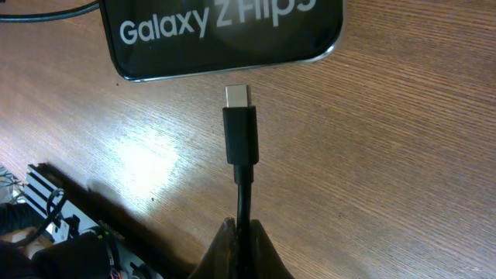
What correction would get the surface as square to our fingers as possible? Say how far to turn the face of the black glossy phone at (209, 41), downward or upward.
Turn it 8 deg down
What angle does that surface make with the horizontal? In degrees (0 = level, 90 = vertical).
16 deg
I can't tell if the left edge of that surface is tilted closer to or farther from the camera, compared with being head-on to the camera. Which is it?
Farther
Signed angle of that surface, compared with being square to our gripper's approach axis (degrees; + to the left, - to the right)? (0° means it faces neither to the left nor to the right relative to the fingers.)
15
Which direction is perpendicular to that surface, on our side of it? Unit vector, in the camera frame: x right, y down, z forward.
[-0.26, 0.27, -0.93]
